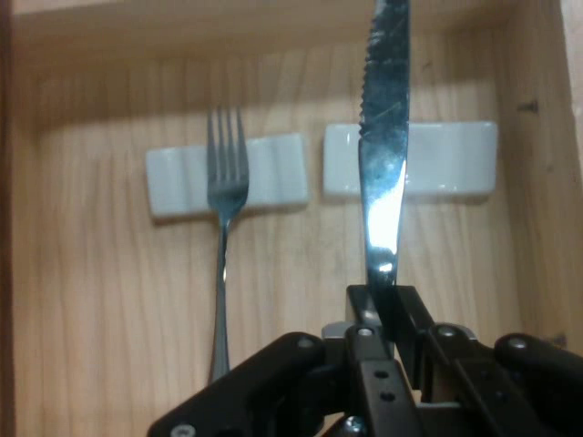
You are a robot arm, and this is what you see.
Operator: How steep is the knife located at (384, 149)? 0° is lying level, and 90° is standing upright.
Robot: 9 deg.
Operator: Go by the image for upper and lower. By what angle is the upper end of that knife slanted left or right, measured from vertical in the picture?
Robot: Right by 2 deg.
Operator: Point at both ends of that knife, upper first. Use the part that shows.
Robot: (389, 0) and (379, 287)
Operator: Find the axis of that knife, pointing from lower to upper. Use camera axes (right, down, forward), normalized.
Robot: (0.02, -1.00, -0.07)
